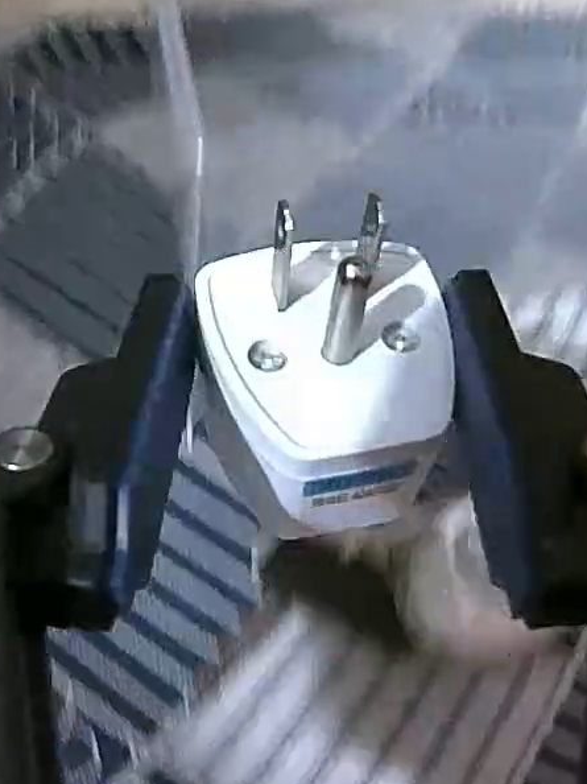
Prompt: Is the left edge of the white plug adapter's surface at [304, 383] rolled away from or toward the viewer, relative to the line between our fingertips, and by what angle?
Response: Toward by 1 degree

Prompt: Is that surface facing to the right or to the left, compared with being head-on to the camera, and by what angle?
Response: Right by 1 degree

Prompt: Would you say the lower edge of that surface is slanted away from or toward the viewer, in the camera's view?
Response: Toward

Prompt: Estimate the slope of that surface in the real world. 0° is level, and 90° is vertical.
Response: 12 degrees

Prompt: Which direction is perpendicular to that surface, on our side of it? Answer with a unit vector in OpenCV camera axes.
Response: (0.01, -0.43, -0.90)

